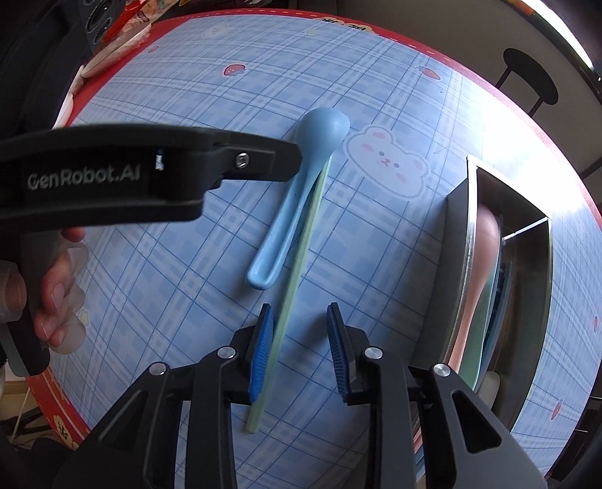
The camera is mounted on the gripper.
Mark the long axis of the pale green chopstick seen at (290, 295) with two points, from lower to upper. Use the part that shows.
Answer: (252, 433) and (327, 155)
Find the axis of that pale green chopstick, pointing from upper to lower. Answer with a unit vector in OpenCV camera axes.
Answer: (-0.25, 0.94, -0.21)
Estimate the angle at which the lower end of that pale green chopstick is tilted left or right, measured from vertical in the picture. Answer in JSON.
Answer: {"direction": "left", "degrees": 15}
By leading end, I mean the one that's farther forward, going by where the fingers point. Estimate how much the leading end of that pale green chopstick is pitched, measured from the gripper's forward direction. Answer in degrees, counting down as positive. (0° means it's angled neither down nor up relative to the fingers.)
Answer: -64
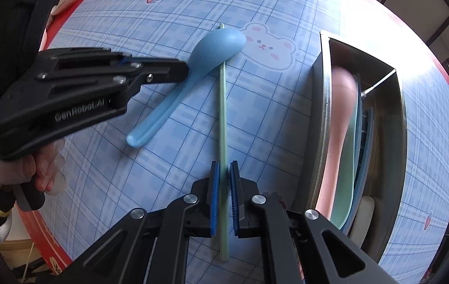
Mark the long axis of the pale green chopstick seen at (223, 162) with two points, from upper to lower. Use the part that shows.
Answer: (222, 62) and (224, 261)
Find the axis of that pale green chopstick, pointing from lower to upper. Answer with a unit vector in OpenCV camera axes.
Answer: (-0.01, -0.99, 0.12)
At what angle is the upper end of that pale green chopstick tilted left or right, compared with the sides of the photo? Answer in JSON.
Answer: {"direction": "left", "degrees": 1}
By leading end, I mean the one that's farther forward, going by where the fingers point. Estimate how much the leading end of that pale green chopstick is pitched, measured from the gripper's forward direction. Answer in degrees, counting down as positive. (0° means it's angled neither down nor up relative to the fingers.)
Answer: -61
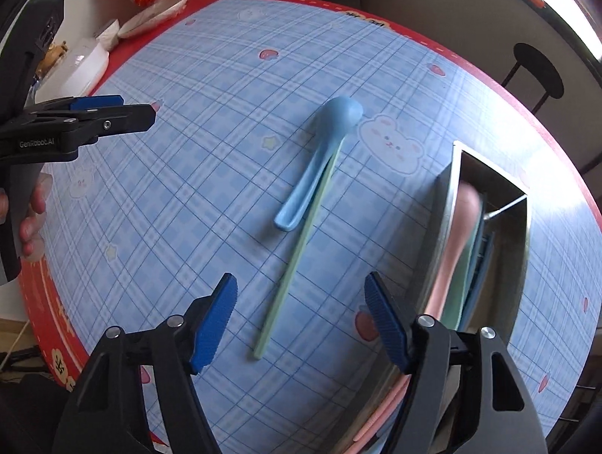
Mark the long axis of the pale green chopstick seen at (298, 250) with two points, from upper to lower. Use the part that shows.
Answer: (339, 140) and (255, 358)
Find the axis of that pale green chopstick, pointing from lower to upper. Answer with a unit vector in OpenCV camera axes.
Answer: (0.35, -0.92, 0.19)
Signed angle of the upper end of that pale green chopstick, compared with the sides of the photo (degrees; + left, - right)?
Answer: -21
